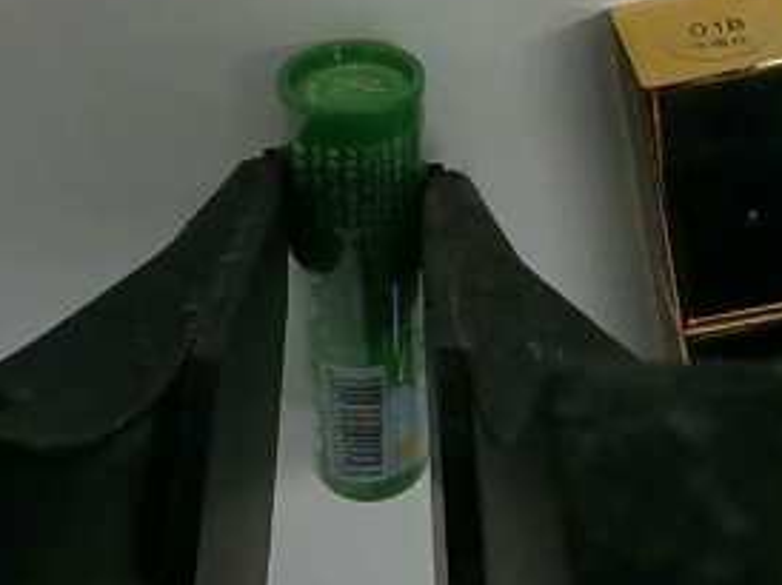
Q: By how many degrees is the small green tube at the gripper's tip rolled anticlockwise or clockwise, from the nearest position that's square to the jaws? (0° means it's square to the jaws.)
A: Anticlockwise by 1°.
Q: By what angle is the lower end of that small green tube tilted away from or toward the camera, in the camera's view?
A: Away by 37°.
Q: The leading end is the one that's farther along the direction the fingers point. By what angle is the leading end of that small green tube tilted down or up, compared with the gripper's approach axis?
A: Up by 65°.
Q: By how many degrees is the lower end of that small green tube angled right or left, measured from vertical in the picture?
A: Right by 3°.
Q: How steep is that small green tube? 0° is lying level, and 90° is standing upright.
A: 1°.
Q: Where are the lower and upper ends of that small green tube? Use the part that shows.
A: 371,499 and 347,41
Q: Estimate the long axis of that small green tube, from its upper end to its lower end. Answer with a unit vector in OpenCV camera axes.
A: x=0.03, y=0.79, z=0.61
